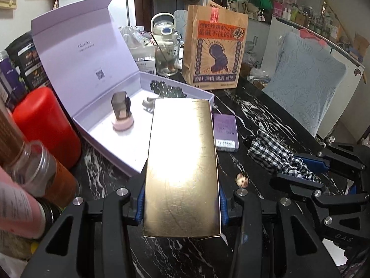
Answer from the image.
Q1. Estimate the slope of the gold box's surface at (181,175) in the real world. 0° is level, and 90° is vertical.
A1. 12°

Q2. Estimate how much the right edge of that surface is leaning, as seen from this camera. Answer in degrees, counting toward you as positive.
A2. -1

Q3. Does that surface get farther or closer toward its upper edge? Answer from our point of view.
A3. Farther

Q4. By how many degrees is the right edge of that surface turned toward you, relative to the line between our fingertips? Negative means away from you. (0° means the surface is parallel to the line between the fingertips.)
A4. 0

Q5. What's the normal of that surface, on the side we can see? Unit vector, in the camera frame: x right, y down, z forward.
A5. [0.04, -0.45, -0.89]

